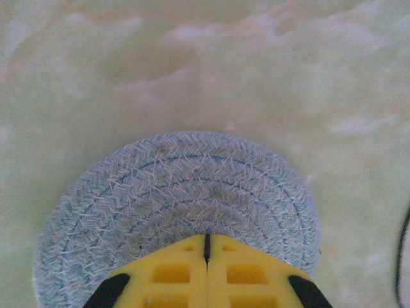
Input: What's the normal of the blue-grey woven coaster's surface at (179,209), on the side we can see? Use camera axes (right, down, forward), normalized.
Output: x=0.13, y=0.22, z=-0.97
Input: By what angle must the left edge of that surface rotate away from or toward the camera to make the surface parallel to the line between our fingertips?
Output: turn it 8° away from the camera
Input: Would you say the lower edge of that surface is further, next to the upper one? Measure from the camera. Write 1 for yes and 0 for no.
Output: 1
